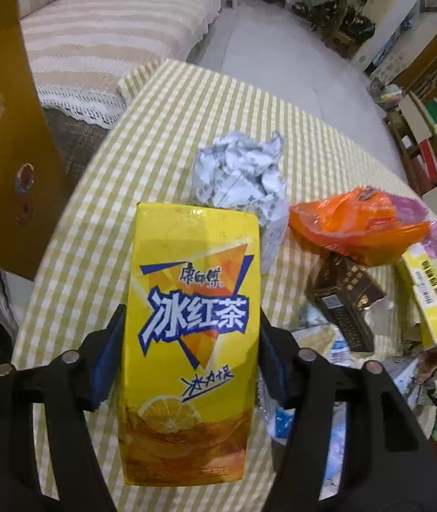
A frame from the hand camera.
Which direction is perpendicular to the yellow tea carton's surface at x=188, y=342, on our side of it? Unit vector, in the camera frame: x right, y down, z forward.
x=0.28, y=-0.22, z=-0.94
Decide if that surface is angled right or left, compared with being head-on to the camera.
right
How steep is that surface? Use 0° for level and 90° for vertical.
4°
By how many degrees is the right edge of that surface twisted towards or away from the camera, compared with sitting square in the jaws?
away by 9°
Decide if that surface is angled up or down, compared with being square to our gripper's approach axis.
up
